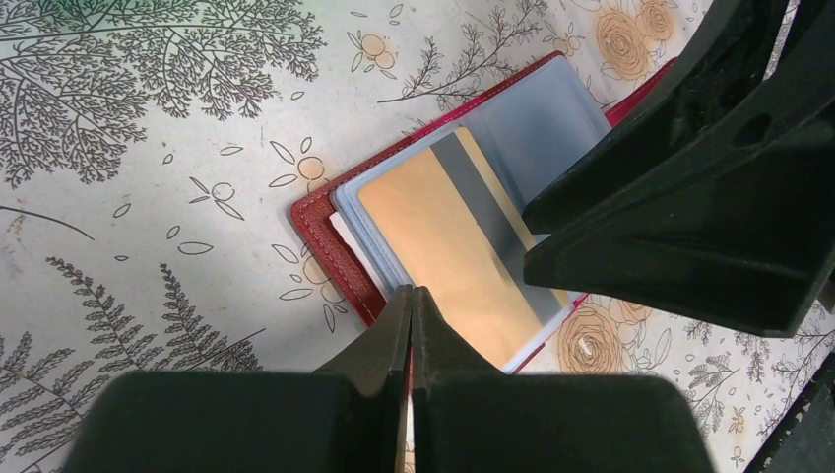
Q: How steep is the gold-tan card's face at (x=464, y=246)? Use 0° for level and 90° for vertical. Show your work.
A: Normal (right, down, forward): x=0.38, y=-0.15, z=-0.91
Up: x=0.39, y=-0.17, z=-0.90
Result: 2 degrees.
